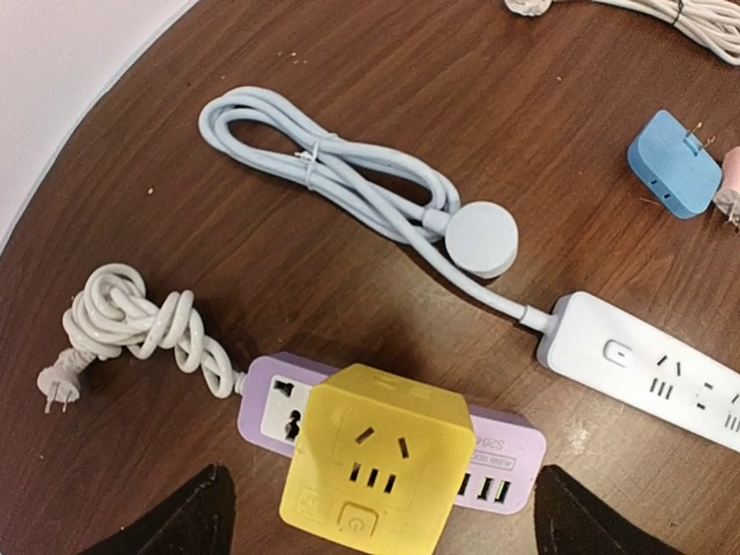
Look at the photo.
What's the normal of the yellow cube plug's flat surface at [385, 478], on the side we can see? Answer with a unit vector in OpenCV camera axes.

(-0.17, -0.12, -0.98)

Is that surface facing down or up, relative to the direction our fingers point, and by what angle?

Up by 30°.

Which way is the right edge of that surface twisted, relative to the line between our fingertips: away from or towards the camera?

Towards the camera.

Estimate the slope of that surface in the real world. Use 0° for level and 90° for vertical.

2°.

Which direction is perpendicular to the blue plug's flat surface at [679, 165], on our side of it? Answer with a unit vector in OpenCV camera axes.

(-0.14, -0.12, -0.98)

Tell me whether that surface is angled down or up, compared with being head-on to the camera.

Up.

